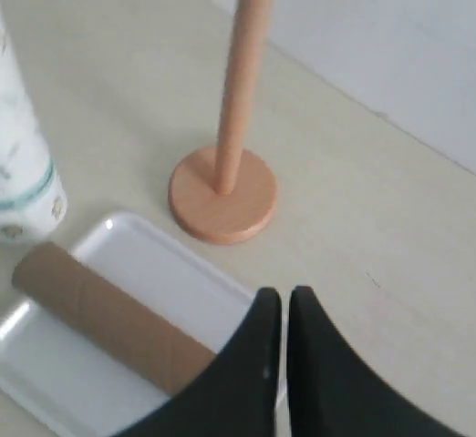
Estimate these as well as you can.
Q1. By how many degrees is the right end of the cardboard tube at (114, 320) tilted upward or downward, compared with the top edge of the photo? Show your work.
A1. Ends: right (198, 380); left (25, 256)
Result: Down by 36 degrees

